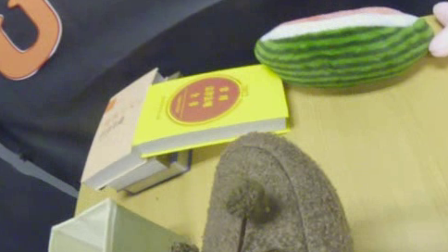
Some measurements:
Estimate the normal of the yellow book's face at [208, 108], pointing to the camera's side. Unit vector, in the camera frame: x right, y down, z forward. x=-0.21, y=-0.70, z=-0.69
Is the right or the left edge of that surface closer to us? The right edge.
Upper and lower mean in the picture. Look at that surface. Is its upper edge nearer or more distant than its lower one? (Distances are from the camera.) More distant.
